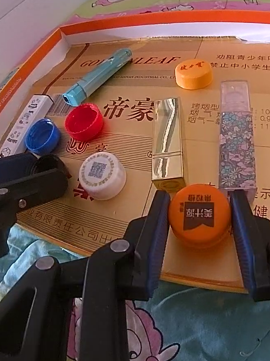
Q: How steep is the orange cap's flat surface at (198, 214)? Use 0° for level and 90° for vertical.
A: 4°
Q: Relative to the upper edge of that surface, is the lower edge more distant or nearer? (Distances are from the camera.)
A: Nearer
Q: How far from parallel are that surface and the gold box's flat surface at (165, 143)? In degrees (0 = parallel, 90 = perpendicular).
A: 7°
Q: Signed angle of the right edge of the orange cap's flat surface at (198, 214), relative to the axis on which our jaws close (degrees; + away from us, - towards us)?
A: -2
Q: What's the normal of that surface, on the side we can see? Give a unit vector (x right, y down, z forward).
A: x=-0.25, y=-0.45, z=-0.86
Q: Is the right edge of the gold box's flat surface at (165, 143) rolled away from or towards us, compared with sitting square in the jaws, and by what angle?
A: 9° towards
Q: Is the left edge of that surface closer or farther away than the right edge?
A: Farther away
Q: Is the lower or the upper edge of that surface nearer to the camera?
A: Lower
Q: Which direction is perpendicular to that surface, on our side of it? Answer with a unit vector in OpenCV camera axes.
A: x=-0.37, y=-0.43, z=-0.83
